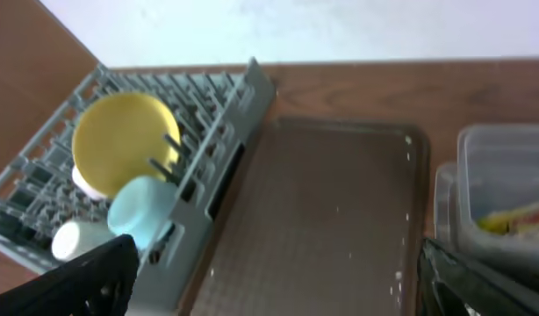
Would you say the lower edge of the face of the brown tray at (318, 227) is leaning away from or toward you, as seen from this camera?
Toward me.
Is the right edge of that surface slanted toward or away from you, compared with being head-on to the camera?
Toward me.
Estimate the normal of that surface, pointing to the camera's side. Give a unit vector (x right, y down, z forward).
(-0.34, -0.53, -0.78)
